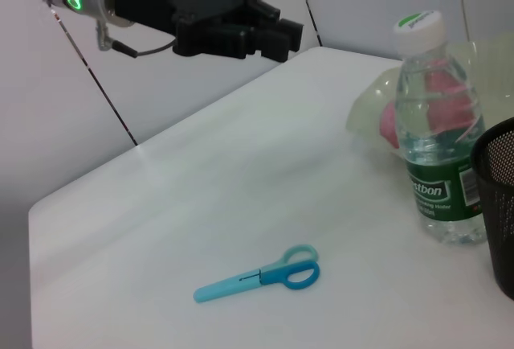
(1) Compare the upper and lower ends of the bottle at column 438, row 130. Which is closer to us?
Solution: upper
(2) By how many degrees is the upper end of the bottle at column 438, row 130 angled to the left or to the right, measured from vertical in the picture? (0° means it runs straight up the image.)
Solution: 7° left
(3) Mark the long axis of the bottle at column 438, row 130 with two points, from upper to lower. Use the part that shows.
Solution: column 423, row 11 and column 453, row 245
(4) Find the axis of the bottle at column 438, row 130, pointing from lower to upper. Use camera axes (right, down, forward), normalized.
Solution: (-0.27, -0.90, -0.36)
